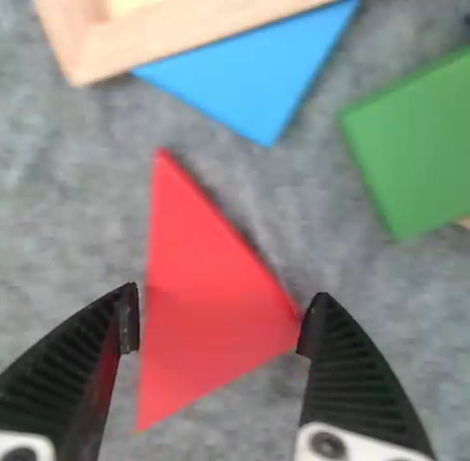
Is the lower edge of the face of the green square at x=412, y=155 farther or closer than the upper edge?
farther
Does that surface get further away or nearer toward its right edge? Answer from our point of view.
further away
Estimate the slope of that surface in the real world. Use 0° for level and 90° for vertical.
1 deg
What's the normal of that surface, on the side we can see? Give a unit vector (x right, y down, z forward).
[0.14, 0.48, -0.87]
